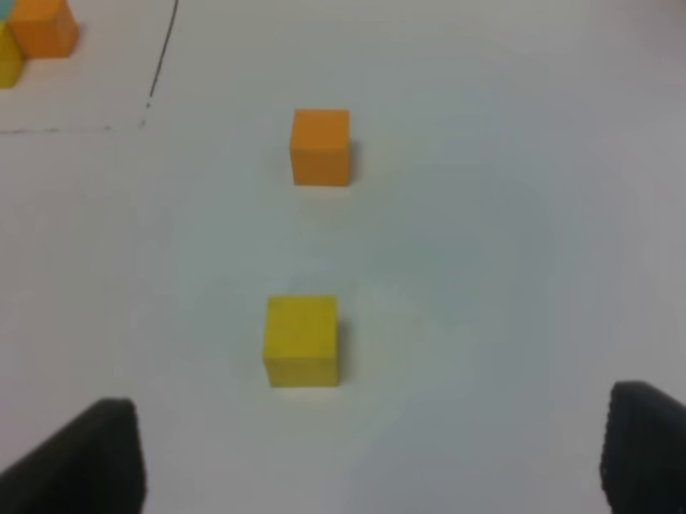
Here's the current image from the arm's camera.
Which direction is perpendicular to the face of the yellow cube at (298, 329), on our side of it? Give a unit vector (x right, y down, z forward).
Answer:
(0.01, -0.57, -0.82)
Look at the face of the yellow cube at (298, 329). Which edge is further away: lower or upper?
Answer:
upper
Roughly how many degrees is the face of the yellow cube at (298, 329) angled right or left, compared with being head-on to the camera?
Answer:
3° left
